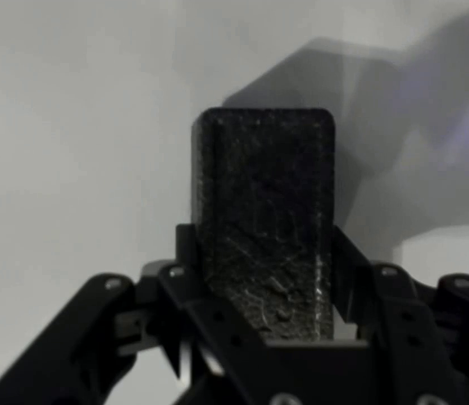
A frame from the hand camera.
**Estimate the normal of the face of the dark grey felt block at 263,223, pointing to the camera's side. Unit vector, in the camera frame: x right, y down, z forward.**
x=0.14, y=0.06, z=-0.99

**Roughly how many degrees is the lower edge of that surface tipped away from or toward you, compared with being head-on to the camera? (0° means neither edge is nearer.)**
Away from me by 7 degrees

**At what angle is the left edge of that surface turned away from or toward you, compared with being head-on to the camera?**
Toward me by 12 degrees

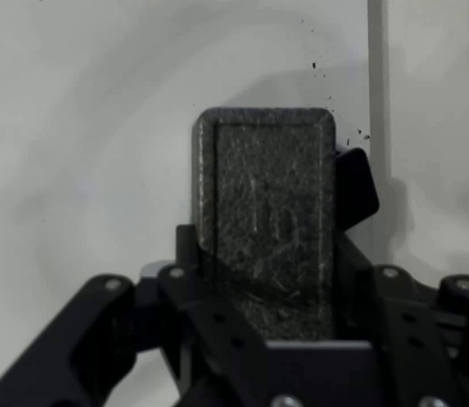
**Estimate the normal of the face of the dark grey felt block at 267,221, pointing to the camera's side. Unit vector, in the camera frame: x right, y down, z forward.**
x=0.13, y=-0.06, z=-0.99

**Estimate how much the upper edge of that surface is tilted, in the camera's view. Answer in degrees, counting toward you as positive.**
-1

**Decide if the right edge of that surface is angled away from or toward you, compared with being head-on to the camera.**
Away from me

